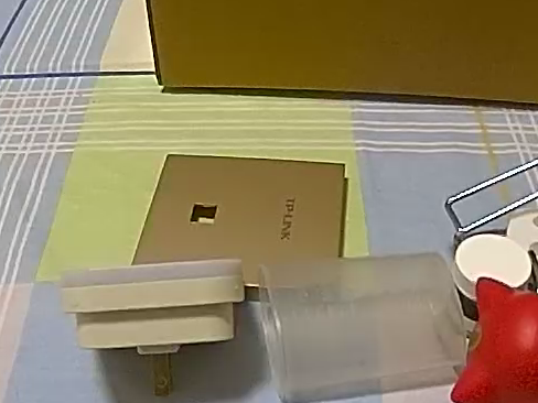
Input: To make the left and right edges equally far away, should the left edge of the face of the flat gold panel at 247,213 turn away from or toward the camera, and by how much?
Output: Turn it 3° toward the camera
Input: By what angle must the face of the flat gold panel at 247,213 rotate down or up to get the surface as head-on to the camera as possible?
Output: Turn it 48° down
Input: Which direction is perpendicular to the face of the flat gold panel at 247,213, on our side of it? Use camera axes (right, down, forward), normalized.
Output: x=-0.02, y=-0.75, z=-0.66
